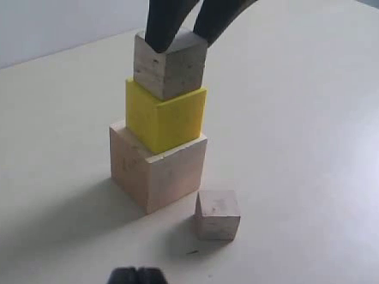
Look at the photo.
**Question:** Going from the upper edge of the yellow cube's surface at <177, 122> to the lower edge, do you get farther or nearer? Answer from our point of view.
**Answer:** farther

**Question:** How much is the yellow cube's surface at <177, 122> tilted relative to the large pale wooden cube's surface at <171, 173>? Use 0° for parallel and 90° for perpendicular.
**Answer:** 3 degrees

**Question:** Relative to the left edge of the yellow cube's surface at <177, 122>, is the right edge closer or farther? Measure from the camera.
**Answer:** farther

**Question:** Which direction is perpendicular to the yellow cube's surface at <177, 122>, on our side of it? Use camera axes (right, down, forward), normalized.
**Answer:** (0.60, 0.53, -0.59)

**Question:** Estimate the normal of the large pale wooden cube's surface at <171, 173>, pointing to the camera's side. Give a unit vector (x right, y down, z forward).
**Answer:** (0.64, 0.52, -0.57)

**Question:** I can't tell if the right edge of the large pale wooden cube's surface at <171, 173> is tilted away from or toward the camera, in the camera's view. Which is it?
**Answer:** away

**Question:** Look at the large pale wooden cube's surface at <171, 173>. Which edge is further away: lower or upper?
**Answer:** lower

